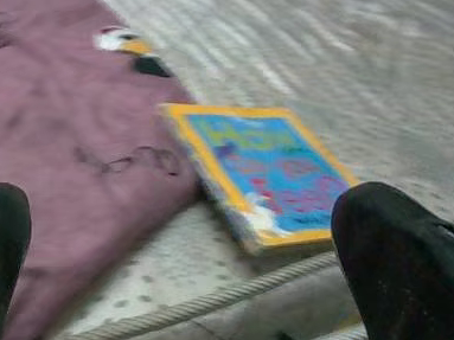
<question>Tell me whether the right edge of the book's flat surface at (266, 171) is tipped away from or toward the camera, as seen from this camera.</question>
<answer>Away from the camera</answer>
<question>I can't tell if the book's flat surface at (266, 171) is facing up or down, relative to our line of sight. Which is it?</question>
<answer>Up</answer>
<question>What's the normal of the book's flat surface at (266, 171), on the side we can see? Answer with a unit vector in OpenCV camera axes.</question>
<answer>(0.38, -0.77, -0.52)</answer>
